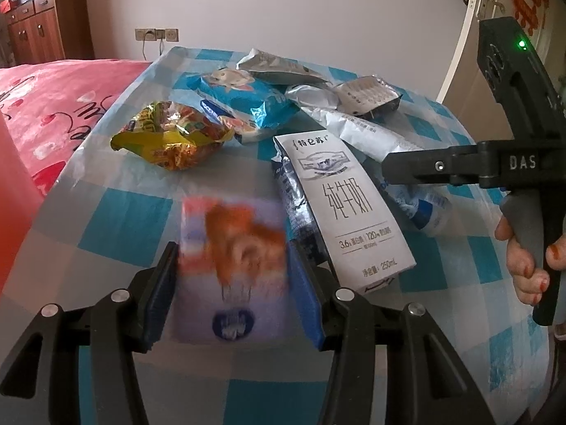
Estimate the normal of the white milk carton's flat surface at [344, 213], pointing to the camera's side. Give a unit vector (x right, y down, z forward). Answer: x=0.07, y=-0.55, z=-0.83
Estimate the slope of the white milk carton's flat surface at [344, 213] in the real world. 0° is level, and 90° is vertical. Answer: 10°
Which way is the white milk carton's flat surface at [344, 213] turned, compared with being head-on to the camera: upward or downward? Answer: up
